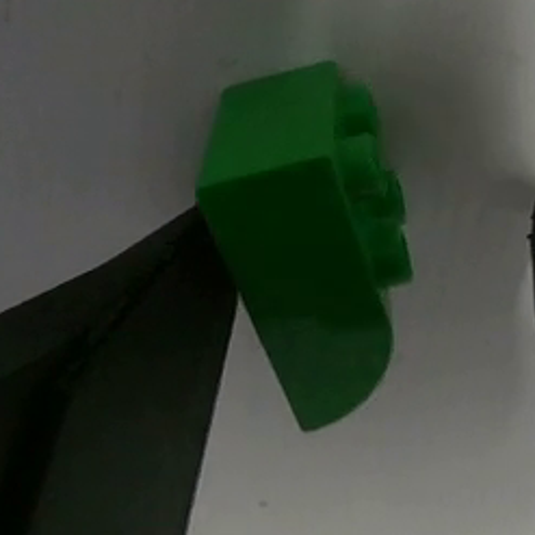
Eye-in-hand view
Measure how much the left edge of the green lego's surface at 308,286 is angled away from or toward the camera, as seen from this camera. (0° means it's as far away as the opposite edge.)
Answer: Away from the camera by 6°.
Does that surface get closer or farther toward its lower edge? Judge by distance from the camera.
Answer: Farther.
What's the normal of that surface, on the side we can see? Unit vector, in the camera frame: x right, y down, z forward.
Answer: [-0.12, 0.62, -0.77]
